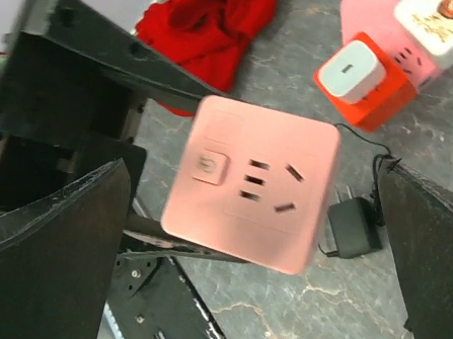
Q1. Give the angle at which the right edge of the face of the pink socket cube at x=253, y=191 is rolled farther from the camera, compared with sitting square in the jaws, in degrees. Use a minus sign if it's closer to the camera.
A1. -10

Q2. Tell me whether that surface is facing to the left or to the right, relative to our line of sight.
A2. left

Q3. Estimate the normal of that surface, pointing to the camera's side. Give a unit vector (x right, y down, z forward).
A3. [-0.24, -0.14, -0.96]

